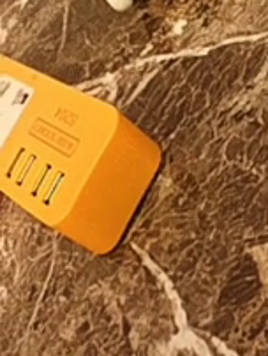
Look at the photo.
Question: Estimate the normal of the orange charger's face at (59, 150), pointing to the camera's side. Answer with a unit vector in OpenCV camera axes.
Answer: x=-0.59, y=-0.39, z=-0.71

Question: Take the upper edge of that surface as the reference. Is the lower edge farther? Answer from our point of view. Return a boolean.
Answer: False

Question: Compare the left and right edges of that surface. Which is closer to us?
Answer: Right

